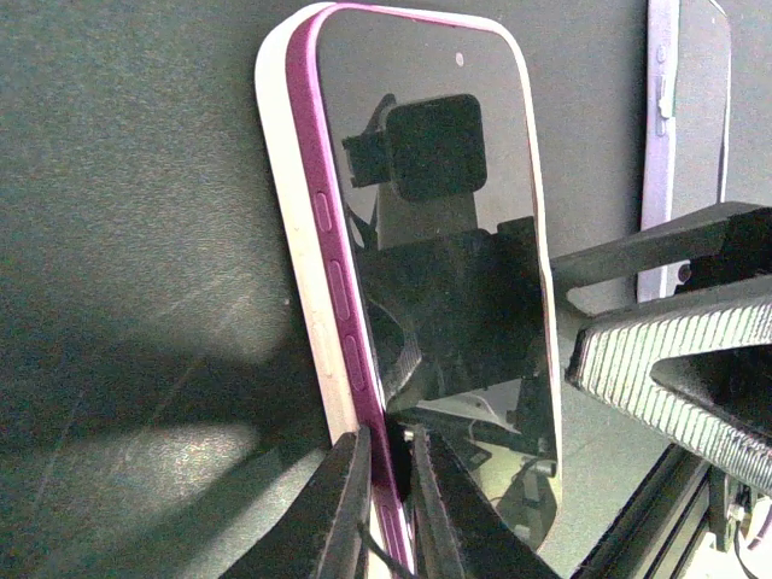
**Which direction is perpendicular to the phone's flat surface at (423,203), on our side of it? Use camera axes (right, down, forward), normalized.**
x=0.65, y=0.05, z=-0.76

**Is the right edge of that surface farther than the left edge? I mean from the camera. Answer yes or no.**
yes

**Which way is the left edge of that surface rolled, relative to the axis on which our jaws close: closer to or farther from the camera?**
closer

